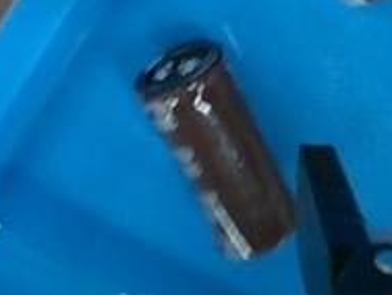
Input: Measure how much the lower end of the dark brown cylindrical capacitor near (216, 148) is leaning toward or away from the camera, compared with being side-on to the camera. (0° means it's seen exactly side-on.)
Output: Away from the camera by 28 deg.
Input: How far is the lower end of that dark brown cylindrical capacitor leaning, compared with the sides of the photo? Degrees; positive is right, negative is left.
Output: 28
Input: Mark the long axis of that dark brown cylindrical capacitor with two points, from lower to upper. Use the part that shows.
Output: (271, 249) and (165, 54)
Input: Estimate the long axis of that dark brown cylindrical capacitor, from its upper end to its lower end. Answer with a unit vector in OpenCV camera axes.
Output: x=0.44, y=0.78, z=0.45
